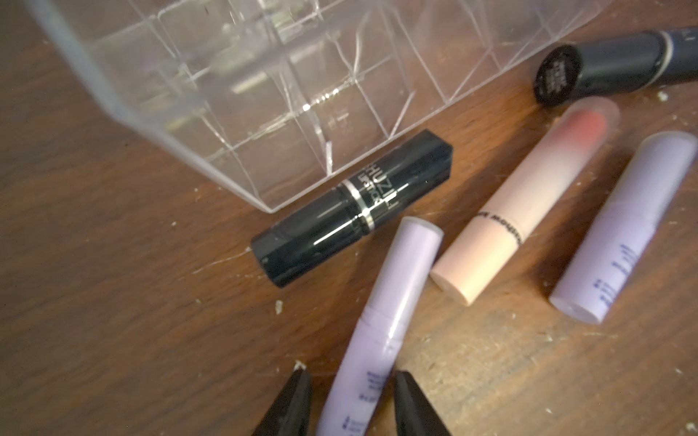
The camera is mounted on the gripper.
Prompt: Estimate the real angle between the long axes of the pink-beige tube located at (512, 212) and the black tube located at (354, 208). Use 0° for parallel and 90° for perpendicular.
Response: 14 degrees.

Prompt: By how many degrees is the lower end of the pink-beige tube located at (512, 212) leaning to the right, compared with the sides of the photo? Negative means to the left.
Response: -40

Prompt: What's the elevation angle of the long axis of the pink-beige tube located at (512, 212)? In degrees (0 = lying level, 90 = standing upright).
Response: 1 degree.

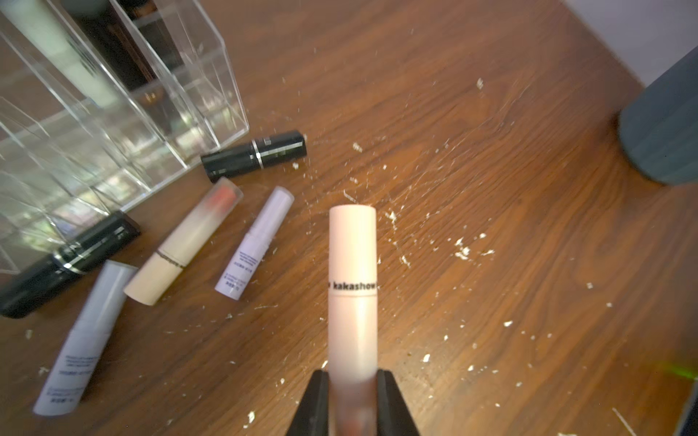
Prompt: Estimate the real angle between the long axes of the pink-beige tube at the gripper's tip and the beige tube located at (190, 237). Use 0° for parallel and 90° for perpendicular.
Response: 35 degrees.

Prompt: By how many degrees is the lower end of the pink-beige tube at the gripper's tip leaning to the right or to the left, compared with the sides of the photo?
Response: 0 degrees.

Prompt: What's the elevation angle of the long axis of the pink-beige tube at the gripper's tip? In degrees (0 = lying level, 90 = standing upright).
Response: 12 degrees.

